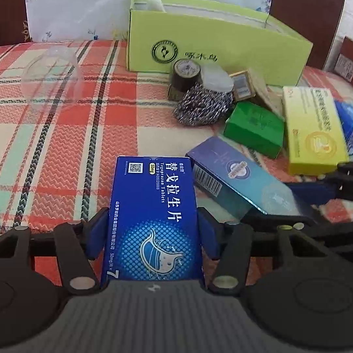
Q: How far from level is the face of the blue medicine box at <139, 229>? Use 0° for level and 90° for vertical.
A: 6°
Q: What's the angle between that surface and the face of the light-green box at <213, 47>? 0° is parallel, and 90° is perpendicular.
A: 84°
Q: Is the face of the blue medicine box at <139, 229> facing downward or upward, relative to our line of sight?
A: up
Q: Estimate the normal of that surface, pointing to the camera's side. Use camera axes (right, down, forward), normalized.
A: [0.10, -0.68, -0.72]
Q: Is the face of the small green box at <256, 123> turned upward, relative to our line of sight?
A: yes
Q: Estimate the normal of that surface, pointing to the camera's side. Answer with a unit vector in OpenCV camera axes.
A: [0.17, -0.60, -0.78]
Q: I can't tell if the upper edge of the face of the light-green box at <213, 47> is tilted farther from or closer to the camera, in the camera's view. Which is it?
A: closer
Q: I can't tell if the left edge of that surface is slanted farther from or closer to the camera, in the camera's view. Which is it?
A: closer
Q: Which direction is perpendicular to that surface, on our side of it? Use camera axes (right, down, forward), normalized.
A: [0.13, 0.80, -0.59]
